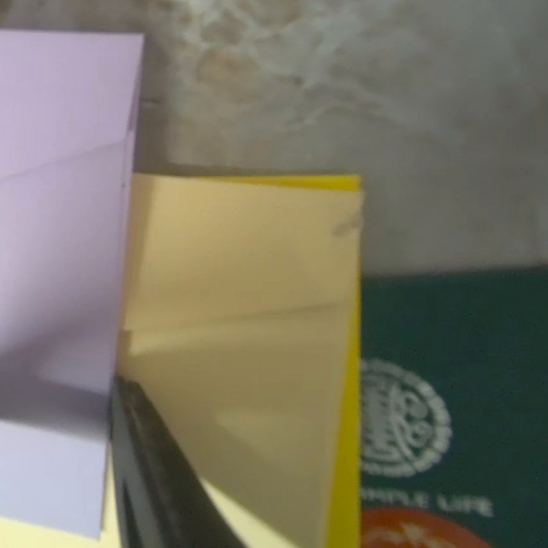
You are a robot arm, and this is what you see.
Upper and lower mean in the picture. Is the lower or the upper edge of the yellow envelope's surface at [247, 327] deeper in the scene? the lower edge
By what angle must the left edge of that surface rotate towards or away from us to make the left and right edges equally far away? turn it 5° away from us
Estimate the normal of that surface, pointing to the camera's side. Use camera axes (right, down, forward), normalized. x=0.14, y=0.36, z=-0.92
